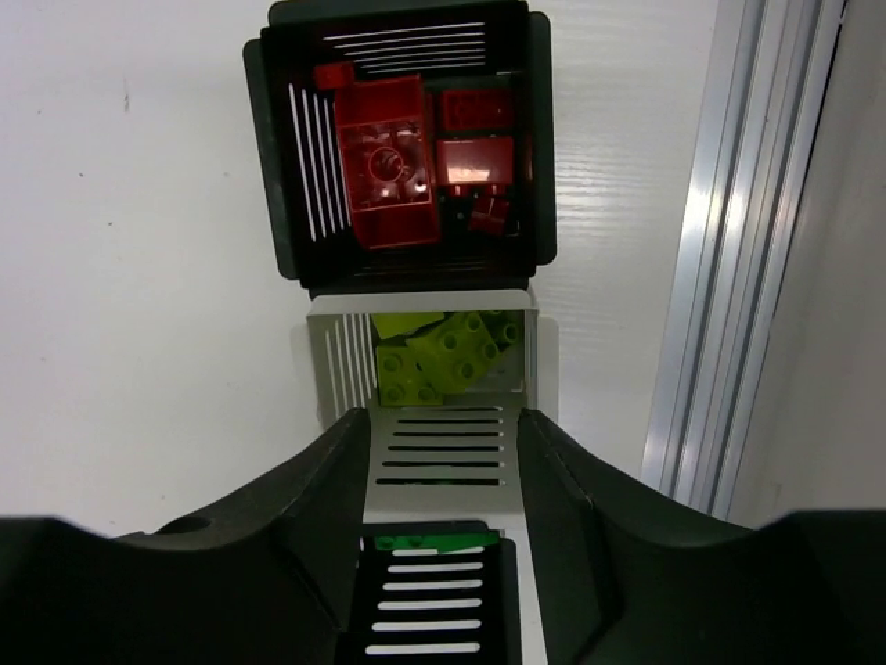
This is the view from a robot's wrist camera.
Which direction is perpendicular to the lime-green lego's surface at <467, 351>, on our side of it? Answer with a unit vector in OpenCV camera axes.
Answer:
[0.49, 0.02, -0.87]
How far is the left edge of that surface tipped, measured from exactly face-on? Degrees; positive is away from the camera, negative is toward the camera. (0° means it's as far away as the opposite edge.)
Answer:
-32
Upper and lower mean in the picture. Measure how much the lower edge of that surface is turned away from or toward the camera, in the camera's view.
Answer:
3° away.
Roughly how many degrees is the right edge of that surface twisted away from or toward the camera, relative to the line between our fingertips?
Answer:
30° away.
